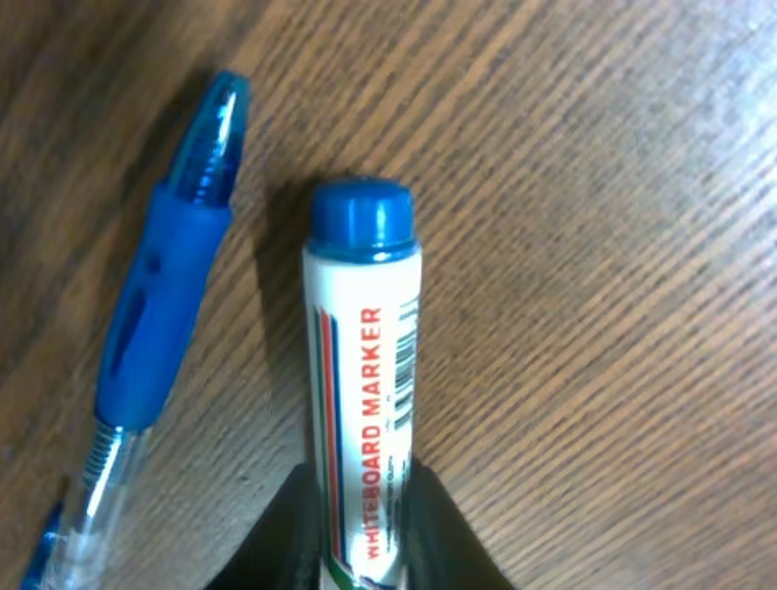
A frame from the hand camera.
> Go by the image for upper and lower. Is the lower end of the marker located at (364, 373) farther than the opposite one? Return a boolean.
true
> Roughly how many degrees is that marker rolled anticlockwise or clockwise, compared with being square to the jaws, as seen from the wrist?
0°
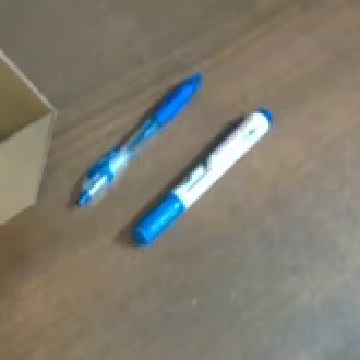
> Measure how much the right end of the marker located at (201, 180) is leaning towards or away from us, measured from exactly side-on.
37° away
